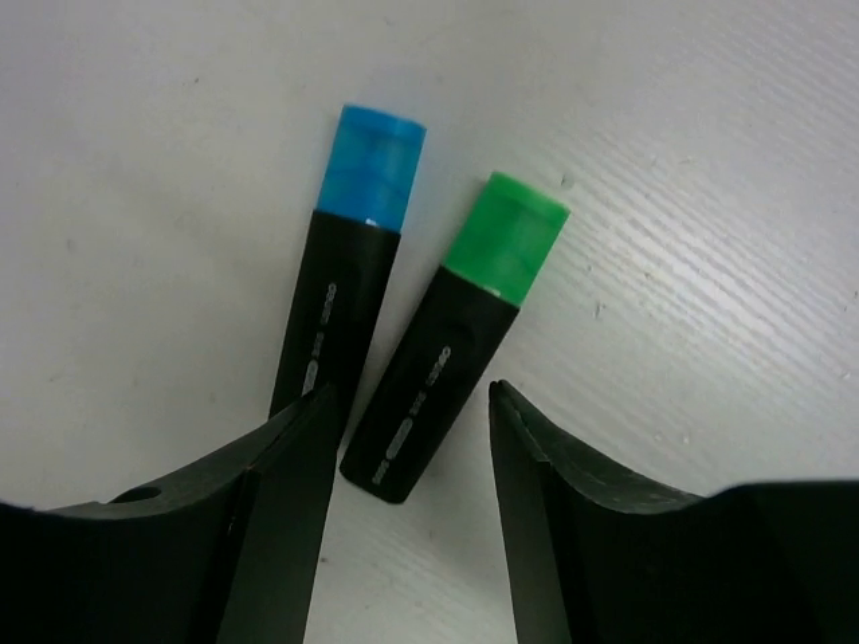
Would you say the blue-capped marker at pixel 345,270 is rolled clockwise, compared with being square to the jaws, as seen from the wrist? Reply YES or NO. YES
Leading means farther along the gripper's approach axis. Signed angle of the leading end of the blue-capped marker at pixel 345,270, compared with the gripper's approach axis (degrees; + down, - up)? -45
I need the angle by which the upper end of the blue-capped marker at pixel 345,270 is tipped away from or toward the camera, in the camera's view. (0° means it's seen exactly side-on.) 2 deg toward the camera
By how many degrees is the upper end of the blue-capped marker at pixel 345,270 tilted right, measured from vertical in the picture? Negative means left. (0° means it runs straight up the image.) 14
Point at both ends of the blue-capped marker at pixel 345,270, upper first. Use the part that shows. 384,112 and 307,423
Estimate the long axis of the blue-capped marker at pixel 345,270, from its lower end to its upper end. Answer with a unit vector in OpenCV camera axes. [0.25, -0.96, -0.08]
